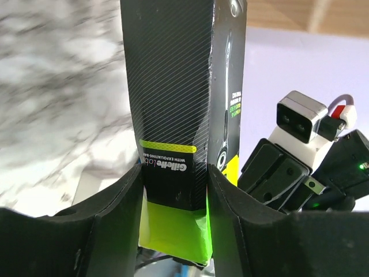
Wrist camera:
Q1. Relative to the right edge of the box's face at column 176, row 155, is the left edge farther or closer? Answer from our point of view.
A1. Farther.

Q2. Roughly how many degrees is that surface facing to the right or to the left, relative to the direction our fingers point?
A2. To the left by 18 degrees.

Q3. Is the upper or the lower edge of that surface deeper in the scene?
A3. The lower edge.

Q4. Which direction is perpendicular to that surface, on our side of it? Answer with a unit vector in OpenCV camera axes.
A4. x=-0.26, y=0.23, z=-0.94

